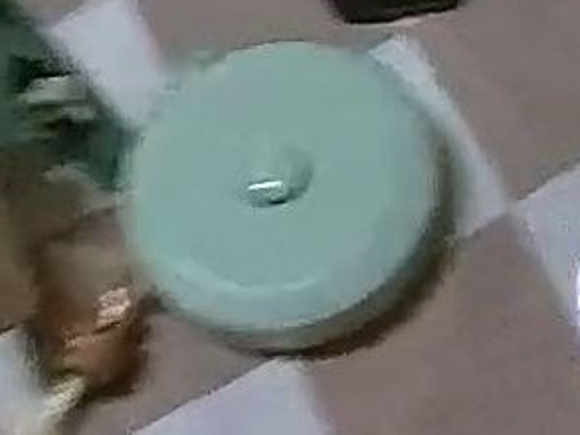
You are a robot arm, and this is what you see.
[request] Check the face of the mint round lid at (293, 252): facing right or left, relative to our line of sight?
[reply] Left
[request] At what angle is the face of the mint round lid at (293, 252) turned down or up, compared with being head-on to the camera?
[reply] 19 degrees up
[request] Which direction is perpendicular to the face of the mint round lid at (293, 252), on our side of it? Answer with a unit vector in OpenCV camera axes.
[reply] (-0.17, -0.35, -0.92)
